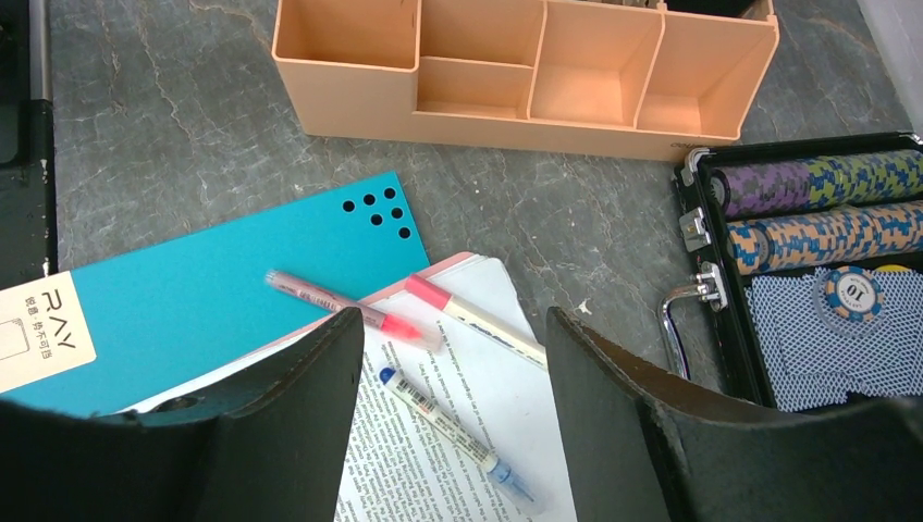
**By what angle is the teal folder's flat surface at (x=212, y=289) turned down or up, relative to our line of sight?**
8 deg up

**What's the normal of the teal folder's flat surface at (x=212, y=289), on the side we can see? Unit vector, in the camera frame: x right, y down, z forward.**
[0.15, -0.19, -0.97]

